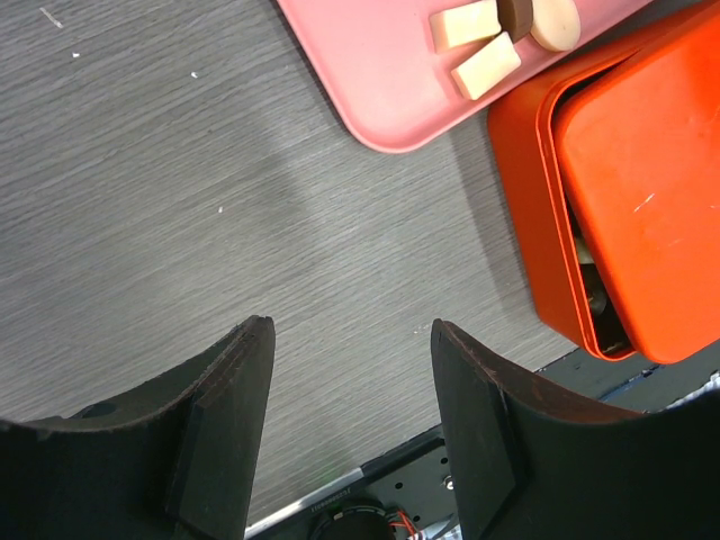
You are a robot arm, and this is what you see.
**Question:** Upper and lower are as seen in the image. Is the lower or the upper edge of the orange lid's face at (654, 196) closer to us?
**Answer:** upper

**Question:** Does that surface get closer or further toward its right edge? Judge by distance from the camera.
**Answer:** further

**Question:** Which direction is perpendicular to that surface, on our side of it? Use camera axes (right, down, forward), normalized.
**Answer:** x=0.18, y=0.30, z=-0.94

